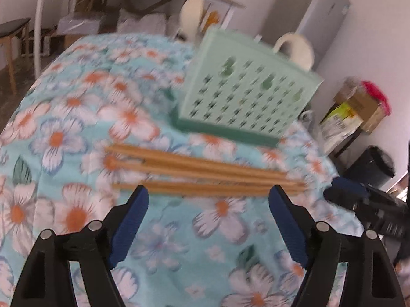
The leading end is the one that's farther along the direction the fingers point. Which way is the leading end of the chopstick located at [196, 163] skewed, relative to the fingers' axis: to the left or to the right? Right
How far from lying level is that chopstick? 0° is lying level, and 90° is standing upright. 1°
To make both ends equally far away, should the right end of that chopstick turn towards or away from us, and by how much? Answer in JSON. {"turn": "towards", "degrees": 25}
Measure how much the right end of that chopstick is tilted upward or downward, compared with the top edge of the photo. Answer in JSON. {"direction": "down", "degrees": 10}
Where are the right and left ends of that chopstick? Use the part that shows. [286, 177] and [106, 146]
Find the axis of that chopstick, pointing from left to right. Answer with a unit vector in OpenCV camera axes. (0.91, 0.18, 0.37)
